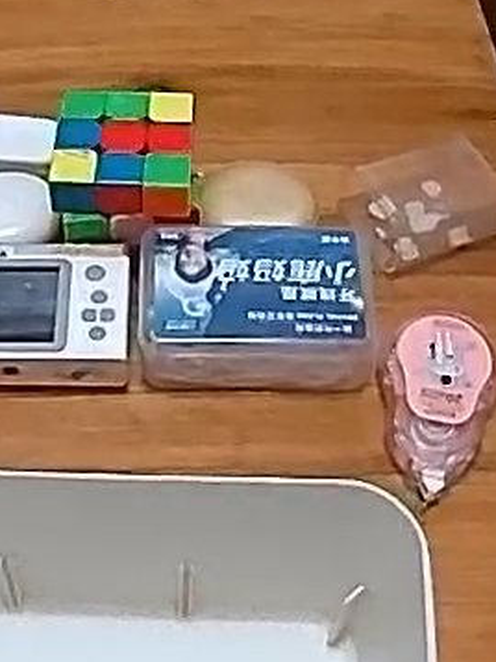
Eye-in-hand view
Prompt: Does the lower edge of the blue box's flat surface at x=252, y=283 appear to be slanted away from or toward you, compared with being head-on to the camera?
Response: toward

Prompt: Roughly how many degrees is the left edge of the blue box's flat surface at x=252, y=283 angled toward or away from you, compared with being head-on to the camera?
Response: 4 degrees toward

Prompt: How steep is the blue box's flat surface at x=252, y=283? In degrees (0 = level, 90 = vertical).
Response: 2 degrees

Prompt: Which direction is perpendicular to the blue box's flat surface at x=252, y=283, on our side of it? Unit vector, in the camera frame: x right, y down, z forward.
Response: x=0.05, y=-0.55, z=-0.83

